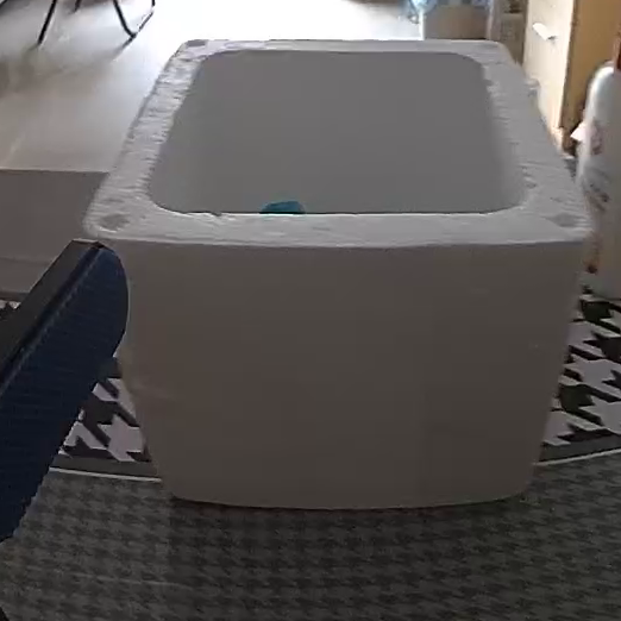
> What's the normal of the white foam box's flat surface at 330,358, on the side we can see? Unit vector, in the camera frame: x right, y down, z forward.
(-0.04, 0.68, -0.73)
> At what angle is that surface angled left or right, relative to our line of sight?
1 deg left
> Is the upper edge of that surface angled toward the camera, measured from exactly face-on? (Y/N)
Y
